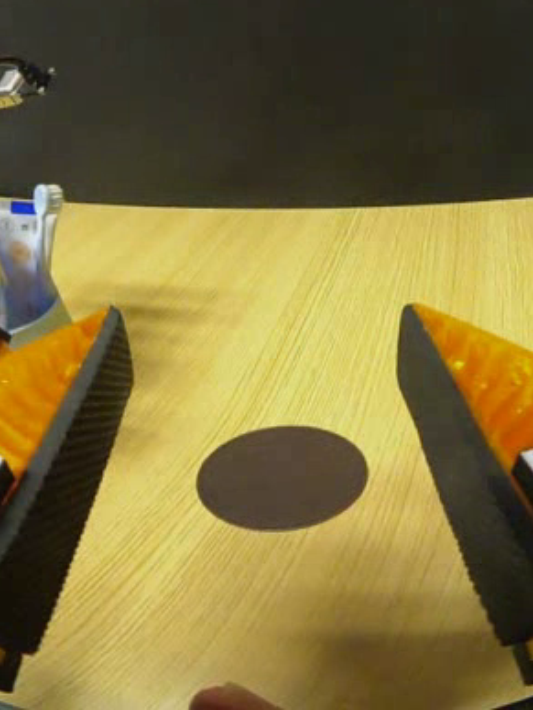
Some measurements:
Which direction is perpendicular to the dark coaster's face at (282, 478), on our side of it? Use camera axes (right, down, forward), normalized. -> x=-0.17, y=-0.70, z=-0.69
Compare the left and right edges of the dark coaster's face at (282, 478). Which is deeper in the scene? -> Left.
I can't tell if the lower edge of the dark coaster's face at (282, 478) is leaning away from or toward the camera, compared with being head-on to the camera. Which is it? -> Toward.
